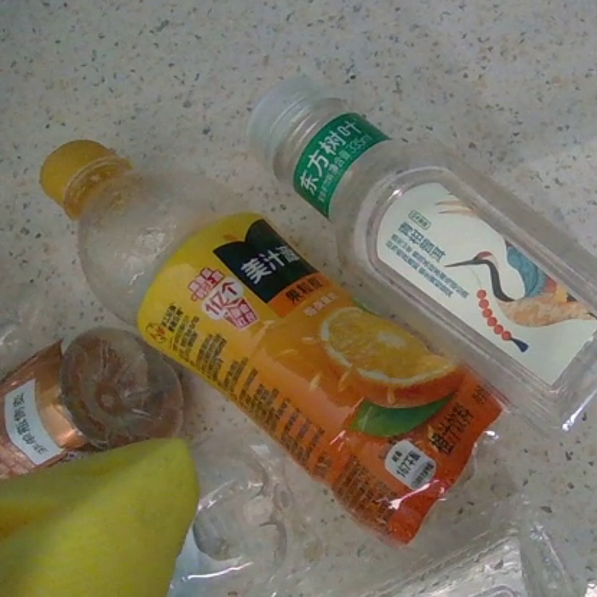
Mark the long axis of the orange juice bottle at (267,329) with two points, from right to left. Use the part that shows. (453,483) and (54,151)
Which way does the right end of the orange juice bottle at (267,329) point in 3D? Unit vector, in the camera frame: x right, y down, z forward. [0.72, 0.60, -0.35]
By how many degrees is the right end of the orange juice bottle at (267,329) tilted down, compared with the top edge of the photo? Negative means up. 40
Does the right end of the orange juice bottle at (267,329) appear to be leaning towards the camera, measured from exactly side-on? Yes.
